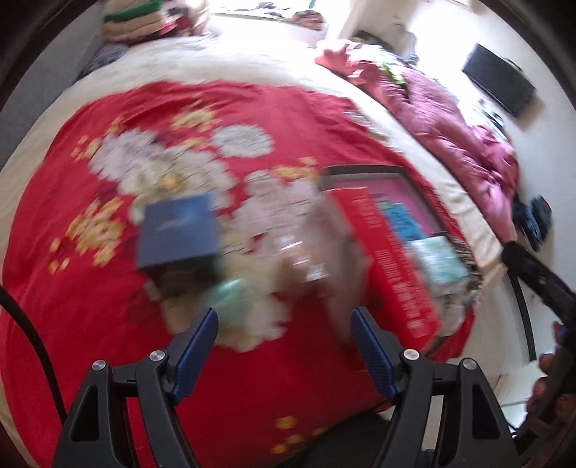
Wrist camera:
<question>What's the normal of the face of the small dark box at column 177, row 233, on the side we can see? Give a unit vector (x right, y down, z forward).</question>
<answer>[0.19, -0.57, -0.80]</answer>
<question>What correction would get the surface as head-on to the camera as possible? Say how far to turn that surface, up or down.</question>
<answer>Turn it down by 36°</answer>
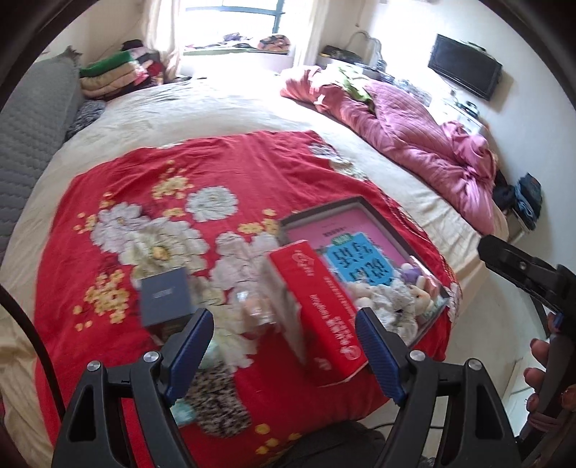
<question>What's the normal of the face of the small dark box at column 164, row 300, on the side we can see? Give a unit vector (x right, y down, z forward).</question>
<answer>[0.08, -0.67, -0.73]</answer>
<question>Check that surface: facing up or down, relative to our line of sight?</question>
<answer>Up</answer>
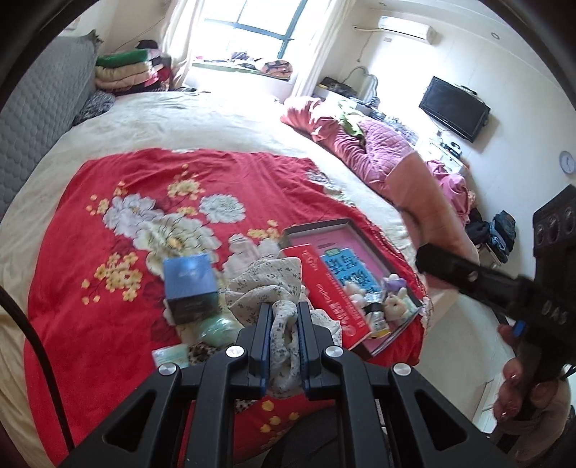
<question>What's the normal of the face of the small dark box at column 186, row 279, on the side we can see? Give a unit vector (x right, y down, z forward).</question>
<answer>[0.24, -0.74, -0.63]</answer>
